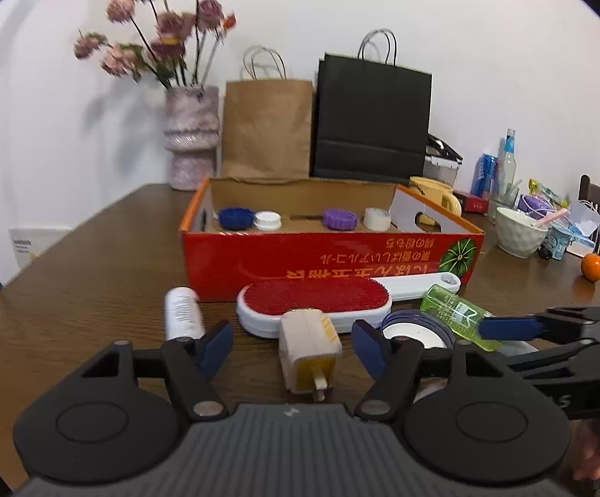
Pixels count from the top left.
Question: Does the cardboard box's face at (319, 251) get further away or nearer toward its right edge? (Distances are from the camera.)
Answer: Further away

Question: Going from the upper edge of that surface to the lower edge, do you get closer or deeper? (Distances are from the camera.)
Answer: Deeper

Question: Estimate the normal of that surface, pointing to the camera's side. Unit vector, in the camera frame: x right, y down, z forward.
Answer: (0.21, 0.46, -0.87)

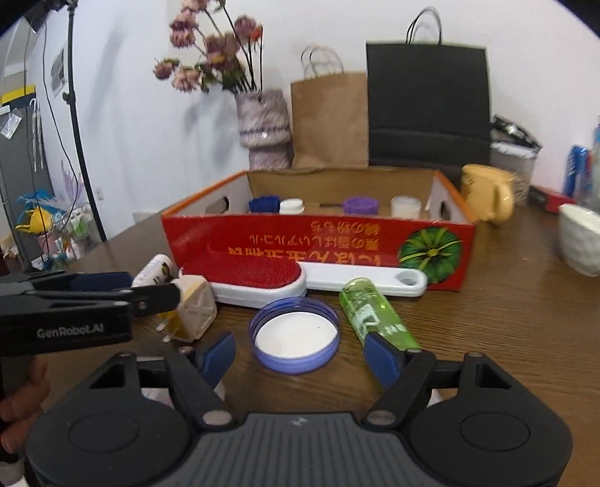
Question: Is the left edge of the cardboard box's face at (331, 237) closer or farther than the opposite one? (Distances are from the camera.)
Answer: Farther

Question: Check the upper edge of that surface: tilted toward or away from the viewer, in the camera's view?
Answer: Toward

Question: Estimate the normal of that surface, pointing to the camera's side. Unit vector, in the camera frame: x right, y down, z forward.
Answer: (-0.28, 0.45, -0.85)

